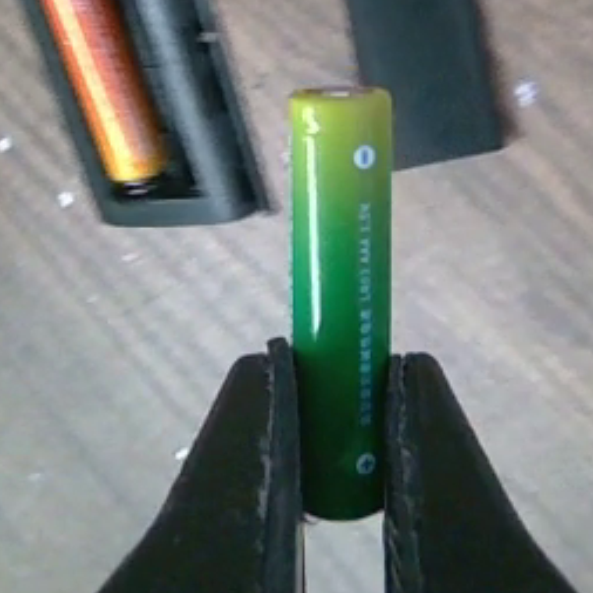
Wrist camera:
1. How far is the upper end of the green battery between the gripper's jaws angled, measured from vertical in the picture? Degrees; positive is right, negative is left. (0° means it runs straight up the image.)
-1
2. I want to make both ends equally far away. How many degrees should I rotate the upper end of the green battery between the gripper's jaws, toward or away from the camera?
turn it 16 degrees away from the camera
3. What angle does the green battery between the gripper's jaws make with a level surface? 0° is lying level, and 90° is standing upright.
2 degrees
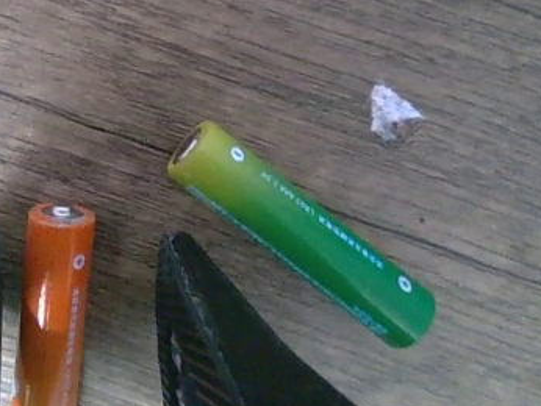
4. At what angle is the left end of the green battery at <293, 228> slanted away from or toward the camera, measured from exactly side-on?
25 degrees toward
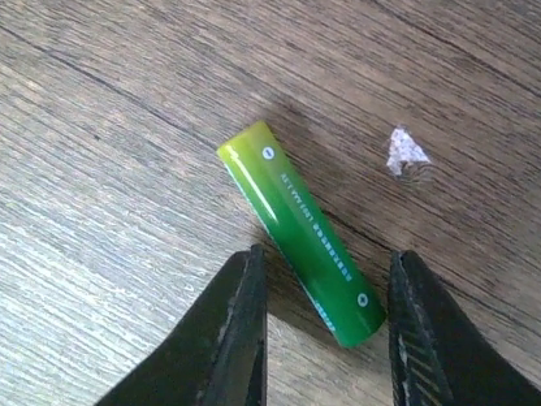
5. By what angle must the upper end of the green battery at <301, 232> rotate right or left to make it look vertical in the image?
turn it 31 degrees right
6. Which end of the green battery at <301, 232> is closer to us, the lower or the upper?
upper
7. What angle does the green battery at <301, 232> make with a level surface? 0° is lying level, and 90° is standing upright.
1 degree
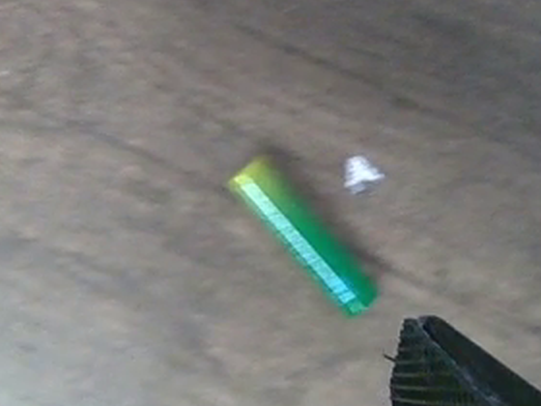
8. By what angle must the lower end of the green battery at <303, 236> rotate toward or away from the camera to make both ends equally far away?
turn it 4 degrees toward the camera
